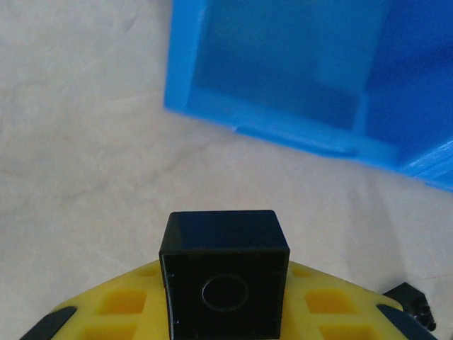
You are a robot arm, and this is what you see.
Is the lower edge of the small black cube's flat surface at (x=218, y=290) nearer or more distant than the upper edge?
More distant.
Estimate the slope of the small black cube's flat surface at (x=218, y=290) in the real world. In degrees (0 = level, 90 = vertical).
11°.
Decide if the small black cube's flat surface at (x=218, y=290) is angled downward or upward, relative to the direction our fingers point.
Up.
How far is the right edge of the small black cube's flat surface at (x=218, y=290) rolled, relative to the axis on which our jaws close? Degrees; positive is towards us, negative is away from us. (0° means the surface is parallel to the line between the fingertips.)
-1
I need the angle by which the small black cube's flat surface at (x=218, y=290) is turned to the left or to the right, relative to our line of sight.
Right by 1°.
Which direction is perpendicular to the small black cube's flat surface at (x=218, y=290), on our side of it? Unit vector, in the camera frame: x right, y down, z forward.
(0.03, 0.25, -0.97)
